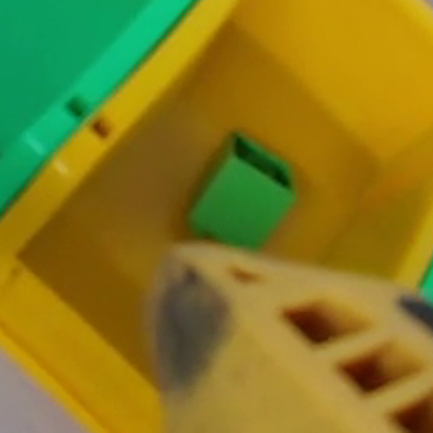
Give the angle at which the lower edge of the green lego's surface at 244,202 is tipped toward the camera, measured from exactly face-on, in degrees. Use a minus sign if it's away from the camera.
-23
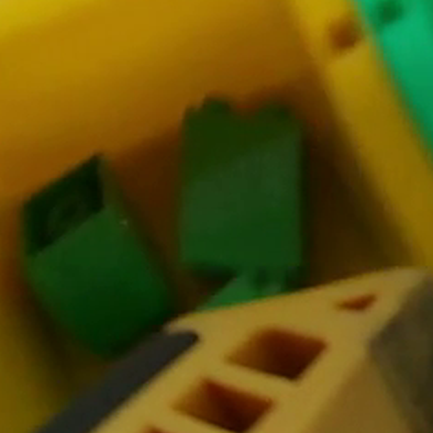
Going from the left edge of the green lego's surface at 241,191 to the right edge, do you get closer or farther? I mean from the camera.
closer
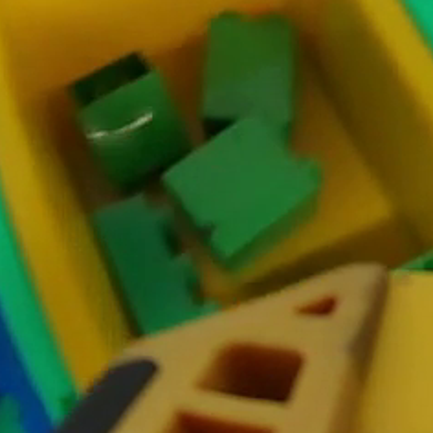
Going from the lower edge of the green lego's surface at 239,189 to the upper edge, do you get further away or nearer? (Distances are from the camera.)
further away
